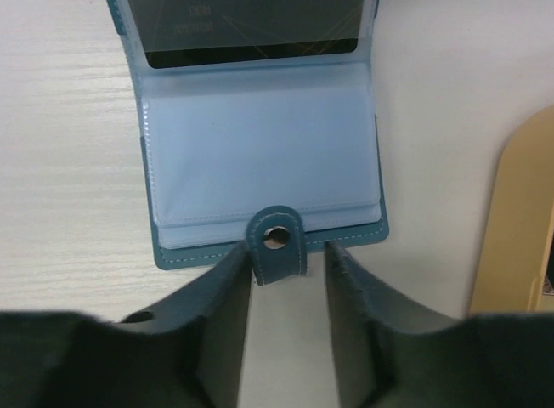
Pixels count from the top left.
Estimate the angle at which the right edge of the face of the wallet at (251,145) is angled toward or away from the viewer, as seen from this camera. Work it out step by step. Normal (right, down, forward): [0.07, 0.01, -1.00]
Result: 0 degrees
